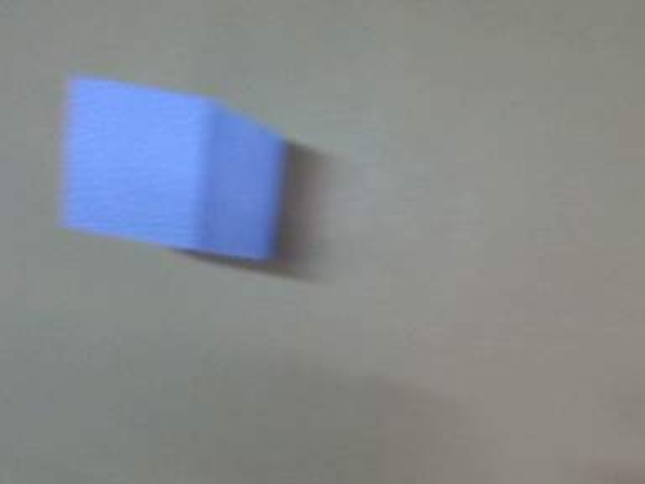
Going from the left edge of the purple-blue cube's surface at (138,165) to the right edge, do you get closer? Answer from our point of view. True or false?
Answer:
true
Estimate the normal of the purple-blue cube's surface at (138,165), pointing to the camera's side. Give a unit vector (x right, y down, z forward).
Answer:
x=-0.43, y=-0.04, z=-0.90
